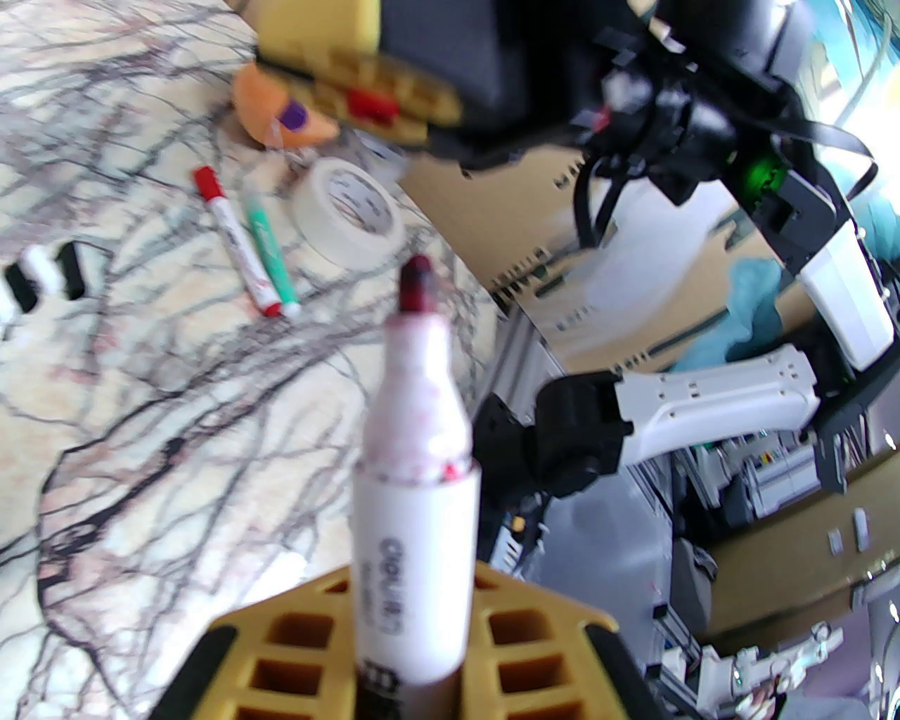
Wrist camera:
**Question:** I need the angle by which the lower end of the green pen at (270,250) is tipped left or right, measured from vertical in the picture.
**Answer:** 21° right

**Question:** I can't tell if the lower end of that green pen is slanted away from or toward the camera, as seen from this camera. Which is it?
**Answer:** Toward the camera

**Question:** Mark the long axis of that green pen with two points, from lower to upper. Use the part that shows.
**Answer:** (296,318) and (245,184)

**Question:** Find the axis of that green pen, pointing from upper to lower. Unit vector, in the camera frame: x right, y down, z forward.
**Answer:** x=0.45, y=0.87, z=-0.19

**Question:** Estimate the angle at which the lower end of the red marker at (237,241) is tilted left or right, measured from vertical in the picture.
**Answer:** 26° right

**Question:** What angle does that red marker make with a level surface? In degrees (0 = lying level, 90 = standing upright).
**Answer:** 1°

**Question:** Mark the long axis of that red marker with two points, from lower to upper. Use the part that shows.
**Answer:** (275,316) and (201,166)

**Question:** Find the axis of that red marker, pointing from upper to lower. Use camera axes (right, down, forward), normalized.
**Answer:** x=0.51, y=0.86, z=0.02

